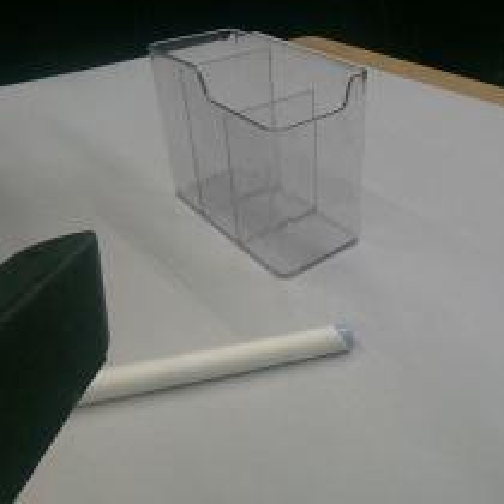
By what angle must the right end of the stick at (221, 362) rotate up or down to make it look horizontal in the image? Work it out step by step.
Ends: right (352, 335); left (76, 391)
Result: Turn it 11° down

